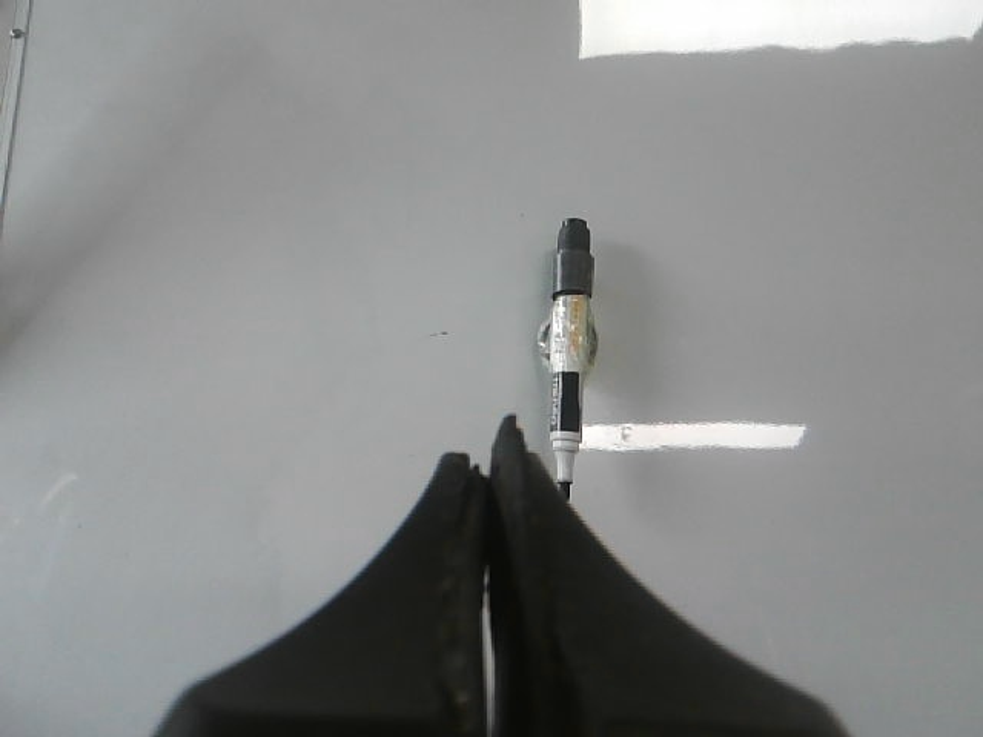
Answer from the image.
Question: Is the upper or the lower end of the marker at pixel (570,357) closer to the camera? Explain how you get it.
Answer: Ends: lower (562,497); upper (578,218)
Axis, upper to lower (right, down, forward): [-0.08, 0.97, -0.21]
Result: the lower end

